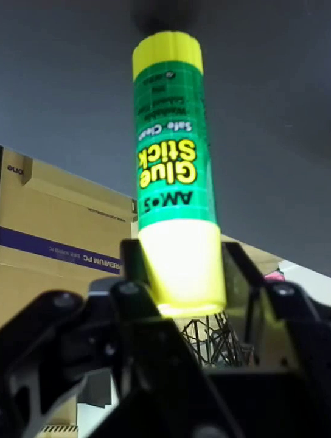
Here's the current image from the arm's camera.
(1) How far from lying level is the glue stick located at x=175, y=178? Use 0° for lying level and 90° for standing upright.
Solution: 83°
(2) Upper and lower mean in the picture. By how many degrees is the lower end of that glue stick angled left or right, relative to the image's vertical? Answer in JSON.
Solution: {"direction": "right", "degrees": 6}
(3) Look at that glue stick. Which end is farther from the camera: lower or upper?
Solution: The upper end
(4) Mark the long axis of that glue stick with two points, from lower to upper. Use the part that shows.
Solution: x=189, y=317 and x=161, y=32
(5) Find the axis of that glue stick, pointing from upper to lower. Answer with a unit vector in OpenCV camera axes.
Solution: (0.08, 0.93, -0.35)
